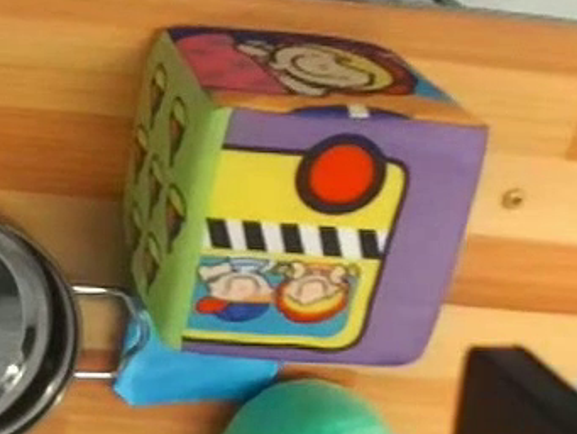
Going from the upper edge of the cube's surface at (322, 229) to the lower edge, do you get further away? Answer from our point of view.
yes
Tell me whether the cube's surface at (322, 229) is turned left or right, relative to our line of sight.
right
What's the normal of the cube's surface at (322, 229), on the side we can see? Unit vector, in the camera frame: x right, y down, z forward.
x=0.29, y=0.40, z=-0.87
